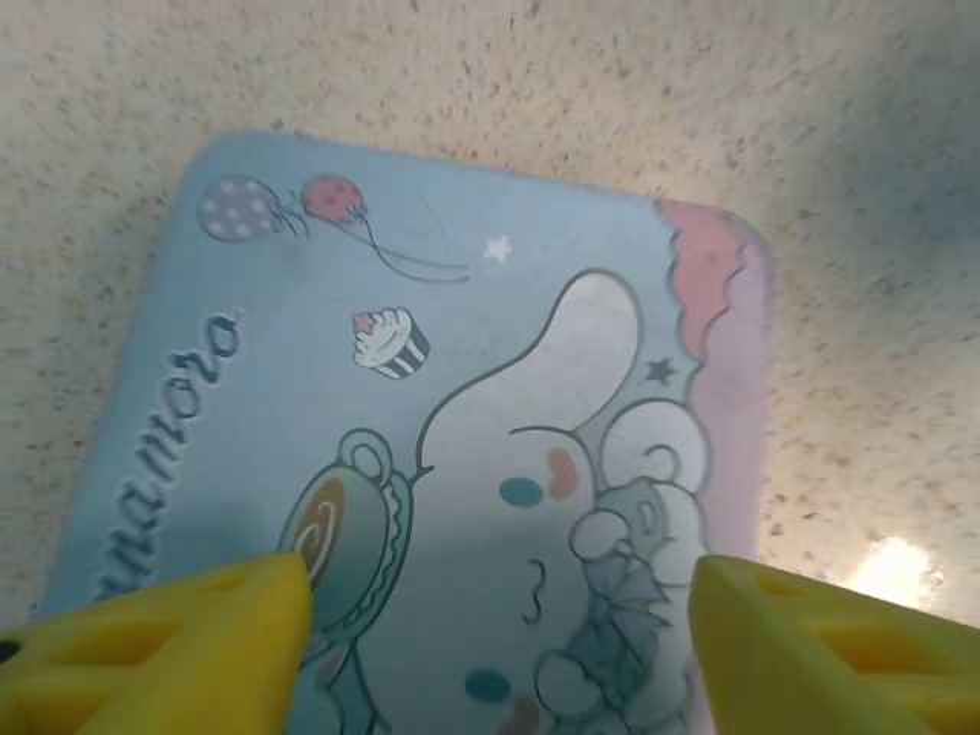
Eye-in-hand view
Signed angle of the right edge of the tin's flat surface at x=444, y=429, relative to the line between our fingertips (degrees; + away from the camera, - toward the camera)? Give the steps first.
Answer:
Normal (right, down, forward): [0.03, -0.23, -0.97]
Line between the fingertips: [1.00, 0.00, -0.02]
Result: 3
